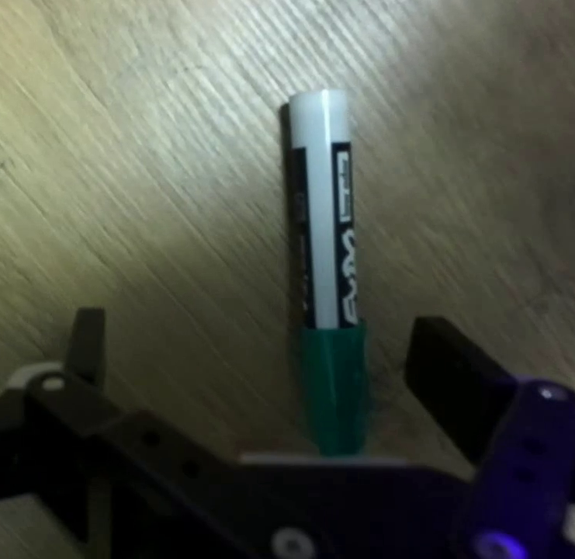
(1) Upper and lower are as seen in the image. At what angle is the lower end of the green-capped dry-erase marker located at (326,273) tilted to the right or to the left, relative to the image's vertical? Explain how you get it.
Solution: Ends: lower (340,456); upper (313,90)
Result: To the right by 4 deg
